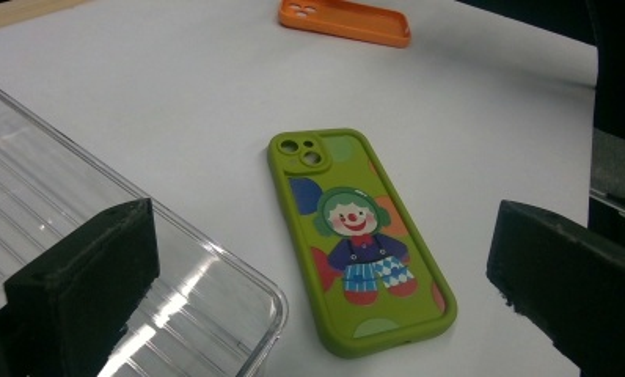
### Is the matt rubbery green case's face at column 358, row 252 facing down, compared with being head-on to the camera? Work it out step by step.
Normal (right, down, forward): x=0.17, y=-0.64, z=-0.75
Result: No

